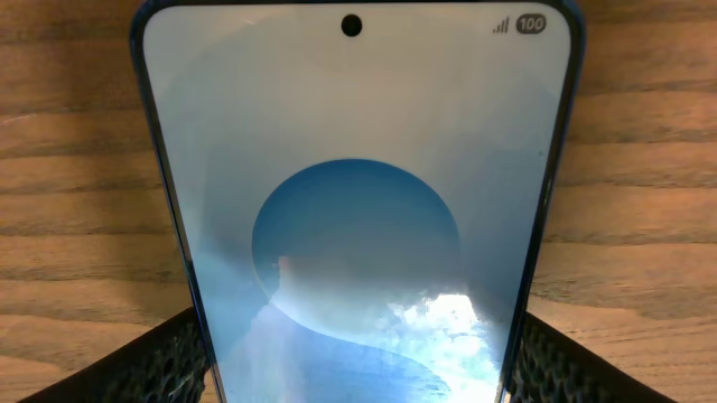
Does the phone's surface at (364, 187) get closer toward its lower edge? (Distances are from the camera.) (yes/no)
No.
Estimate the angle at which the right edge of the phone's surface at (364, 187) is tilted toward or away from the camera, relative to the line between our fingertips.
Toward by 1 deg.
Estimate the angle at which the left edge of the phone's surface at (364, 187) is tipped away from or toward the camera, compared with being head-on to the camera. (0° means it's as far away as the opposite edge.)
0 deg.
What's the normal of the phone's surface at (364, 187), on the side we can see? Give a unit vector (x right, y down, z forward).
[-0.02, 0.38, -0.92]
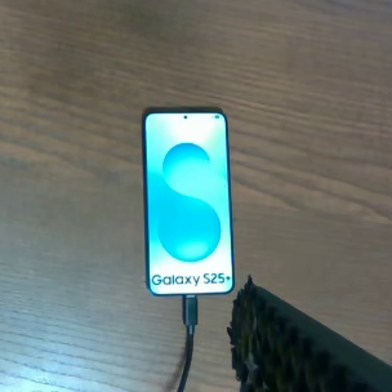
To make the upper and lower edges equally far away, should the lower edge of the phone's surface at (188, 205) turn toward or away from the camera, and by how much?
Turn it toward the camera by 1 deg.
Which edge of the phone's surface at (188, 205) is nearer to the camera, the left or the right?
Left.
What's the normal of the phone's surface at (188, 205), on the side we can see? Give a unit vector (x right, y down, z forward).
[0.34, 0.00, -0.94]
